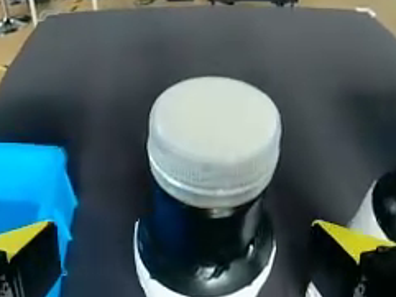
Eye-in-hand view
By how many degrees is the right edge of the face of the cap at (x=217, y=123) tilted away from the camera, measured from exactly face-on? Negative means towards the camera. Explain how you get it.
Normal (right, down, forward): [0.01, -0.63, -0.78]
Result: 4
